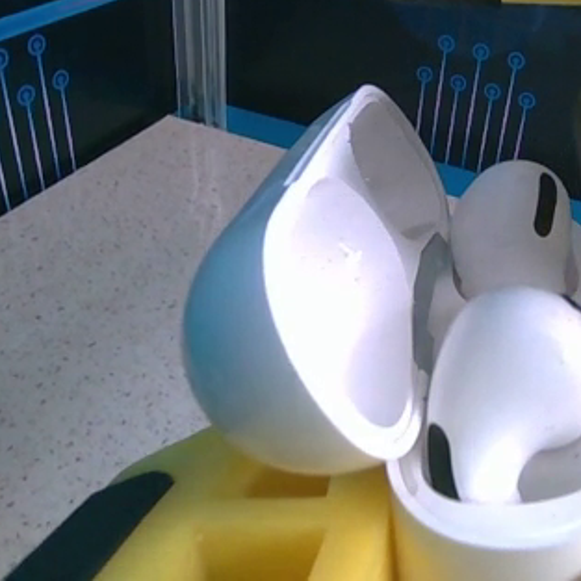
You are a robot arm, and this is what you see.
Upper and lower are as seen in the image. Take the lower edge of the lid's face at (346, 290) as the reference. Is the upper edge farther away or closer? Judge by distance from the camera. farther away
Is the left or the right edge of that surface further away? the right edge
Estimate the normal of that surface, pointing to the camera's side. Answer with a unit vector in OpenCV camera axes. [0.76, -0.44, -0.49]
